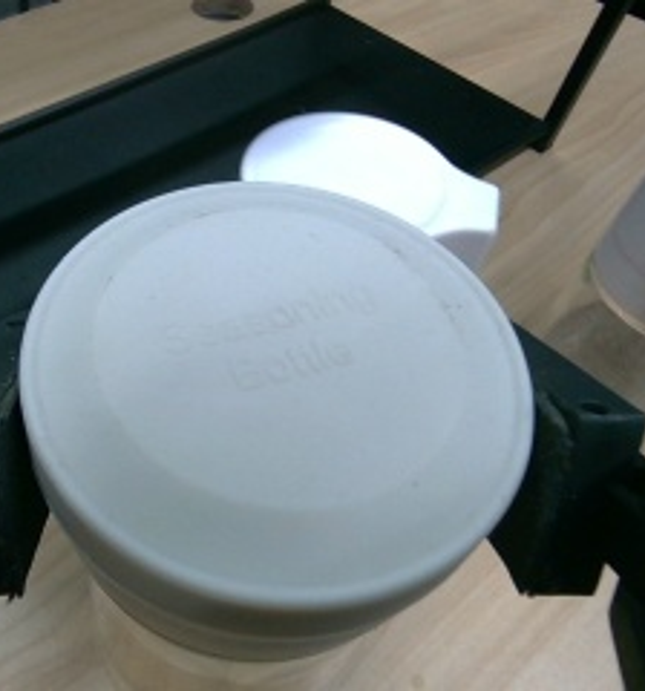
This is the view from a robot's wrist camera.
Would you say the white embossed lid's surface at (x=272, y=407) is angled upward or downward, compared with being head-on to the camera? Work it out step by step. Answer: Normal (right, down, forward): (0.19, -0.60, -0.78)
Result: Up.
